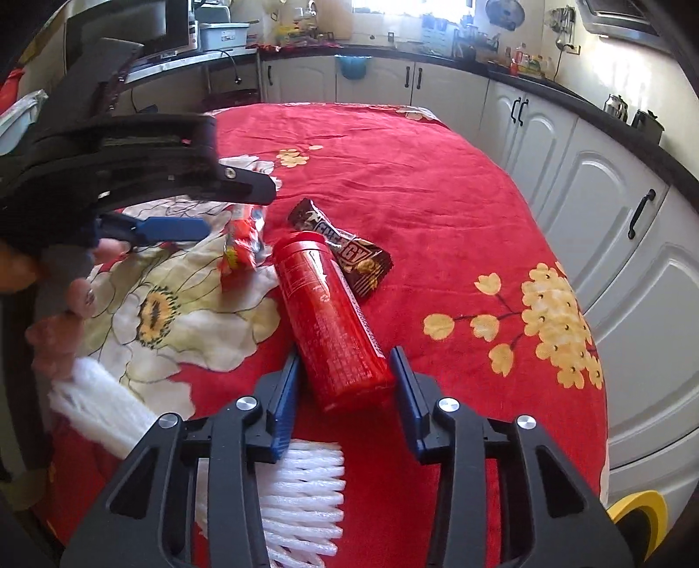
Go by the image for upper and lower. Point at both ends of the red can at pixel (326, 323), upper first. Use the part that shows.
(292, 234) and (362, 410)
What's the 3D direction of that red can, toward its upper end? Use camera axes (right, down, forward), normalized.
x=-0.37, y=-0.78, z=0.51
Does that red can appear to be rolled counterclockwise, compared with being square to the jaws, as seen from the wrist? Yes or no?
yes
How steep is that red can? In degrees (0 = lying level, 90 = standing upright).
5°
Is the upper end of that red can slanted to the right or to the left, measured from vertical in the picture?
left
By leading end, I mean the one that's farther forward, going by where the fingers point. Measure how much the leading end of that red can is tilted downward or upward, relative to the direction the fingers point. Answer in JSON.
{"direction": "up", "degrees": 43}
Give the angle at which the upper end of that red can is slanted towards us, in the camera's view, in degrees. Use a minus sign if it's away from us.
-28
